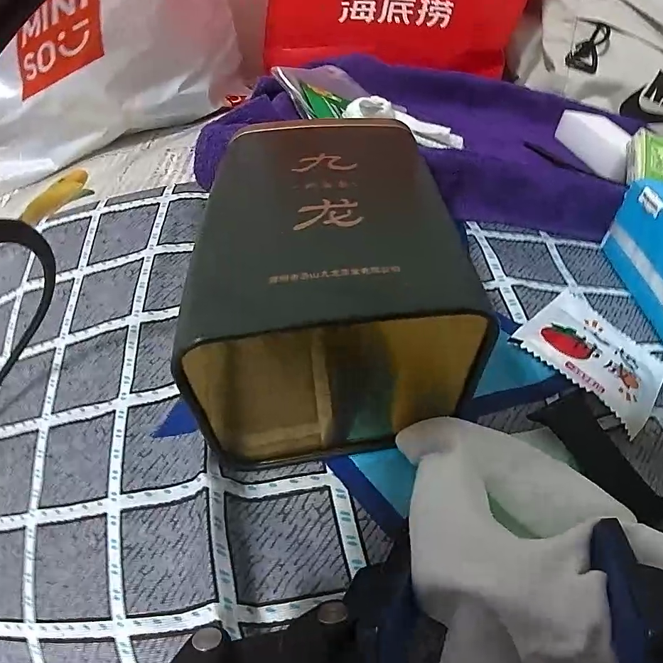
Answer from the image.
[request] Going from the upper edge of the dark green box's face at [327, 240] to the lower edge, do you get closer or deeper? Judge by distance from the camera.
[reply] closer
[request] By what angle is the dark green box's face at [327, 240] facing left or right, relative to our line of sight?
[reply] 1° left
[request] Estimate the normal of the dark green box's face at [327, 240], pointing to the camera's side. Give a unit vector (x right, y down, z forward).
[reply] [-0.03, -0.66, -0.75]
